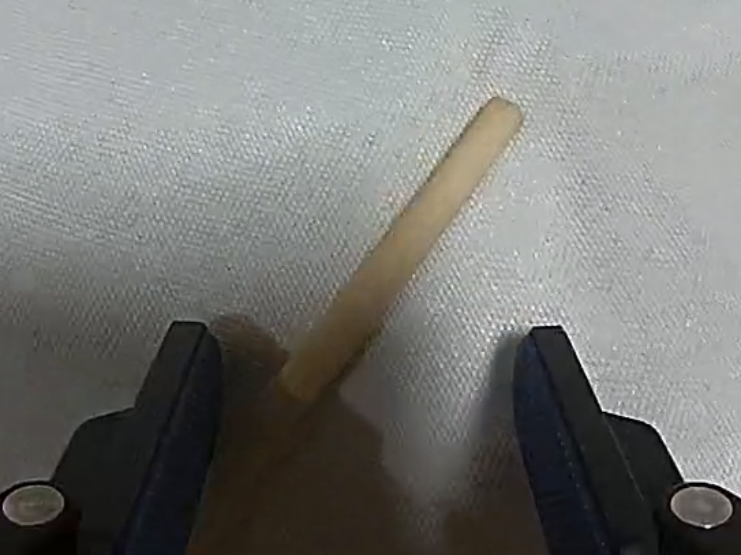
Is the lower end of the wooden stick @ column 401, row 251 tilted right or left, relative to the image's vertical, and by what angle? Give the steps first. Ends: lower column 290, row 398; upper column 510, row 102
Result: left by 37 degrees
